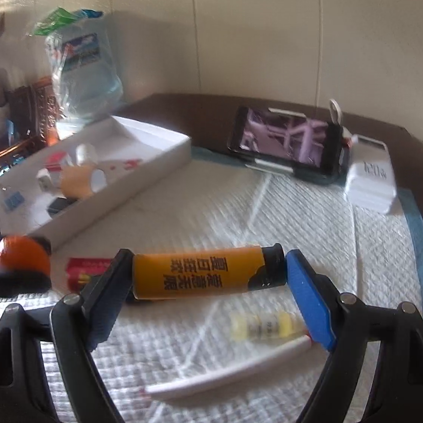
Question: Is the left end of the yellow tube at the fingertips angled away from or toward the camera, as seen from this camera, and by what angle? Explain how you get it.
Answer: Ends: left [131, 277]; right [286, 263]
Axis, right to left (right, down, forward): [-0.99, 0.06, -0.13]
Result: toward by 7°

